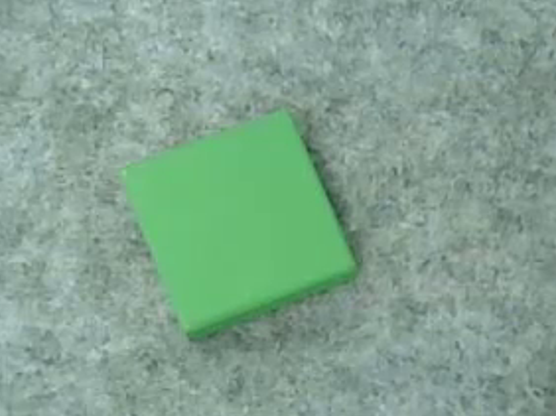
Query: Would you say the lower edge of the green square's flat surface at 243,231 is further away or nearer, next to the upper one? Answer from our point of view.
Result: Nearer
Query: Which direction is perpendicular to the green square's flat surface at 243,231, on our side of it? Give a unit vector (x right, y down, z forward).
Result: x=-0.04, y=-0.34, z=-0.94
